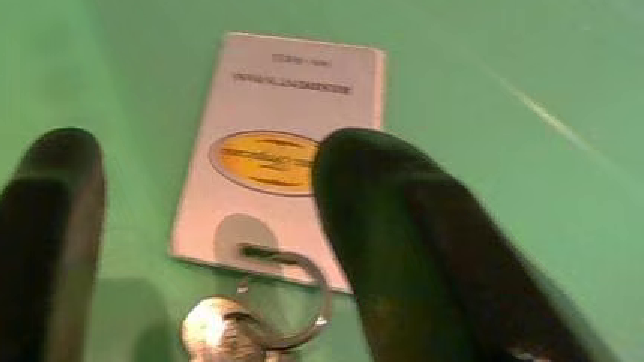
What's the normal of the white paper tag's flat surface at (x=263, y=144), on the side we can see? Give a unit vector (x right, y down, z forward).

x=0.09, y=-0.51, z=-0.85

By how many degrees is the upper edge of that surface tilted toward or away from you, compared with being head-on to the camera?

34° away.

